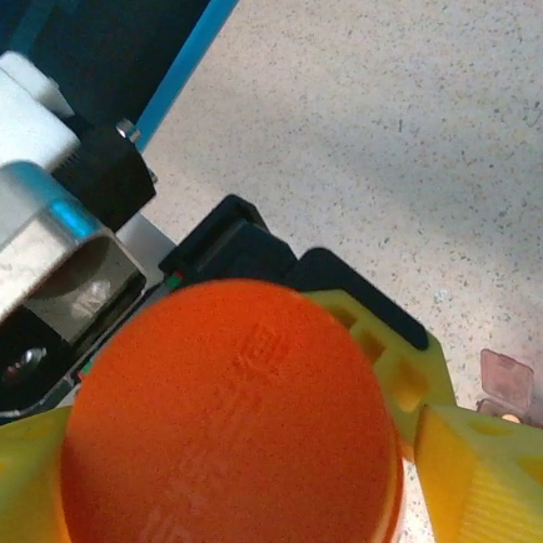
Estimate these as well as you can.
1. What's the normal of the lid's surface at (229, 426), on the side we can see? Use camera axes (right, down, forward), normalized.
(0.00, -0.41, -0.91)
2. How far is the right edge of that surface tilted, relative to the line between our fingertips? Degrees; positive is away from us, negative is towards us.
-2
